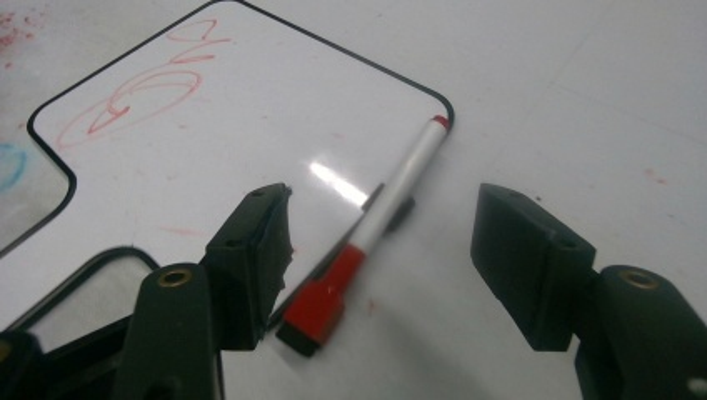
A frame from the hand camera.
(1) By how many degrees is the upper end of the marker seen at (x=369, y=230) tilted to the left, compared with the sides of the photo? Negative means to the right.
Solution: -34
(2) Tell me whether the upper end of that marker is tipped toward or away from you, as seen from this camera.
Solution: Away from me
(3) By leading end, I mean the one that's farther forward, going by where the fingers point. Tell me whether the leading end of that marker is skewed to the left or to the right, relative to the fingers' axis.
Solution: To the right
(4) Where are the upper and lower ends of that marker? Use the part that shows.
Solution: (x=445, y=118) and (x=292, y=347)
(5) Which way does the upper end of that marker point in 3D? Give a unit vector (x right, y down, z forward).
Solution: (0.53, -0.73, 0.43)
